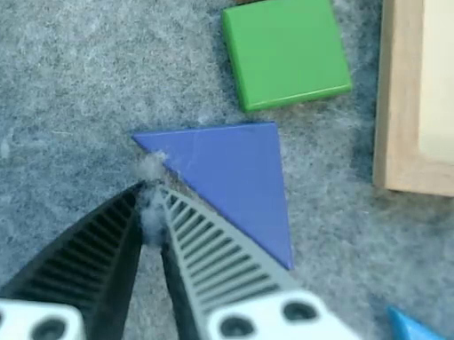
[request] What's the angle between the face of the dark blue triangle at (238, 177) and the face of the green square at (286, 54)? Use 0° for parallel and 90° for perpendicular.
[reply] 2°
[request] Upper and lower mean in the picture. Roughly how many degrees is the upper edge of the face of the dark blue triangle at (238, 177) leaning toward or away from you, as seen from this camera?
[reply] 1° away from me
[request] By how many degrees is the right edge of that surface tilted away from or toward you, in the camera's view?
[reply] 6° away from me
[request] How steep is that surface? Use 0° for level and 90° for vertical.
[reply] 2°
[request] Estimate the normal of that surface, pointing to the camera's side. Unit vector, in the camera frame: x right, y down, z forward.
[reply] (0.08, -0.03, -1.00)
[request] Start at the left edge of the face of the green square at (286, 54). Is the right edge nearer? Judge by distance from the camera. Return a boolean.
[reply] False
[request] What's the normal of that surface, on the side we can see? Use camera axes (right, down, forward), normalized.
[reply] (0.11, -0.03, -0.99)
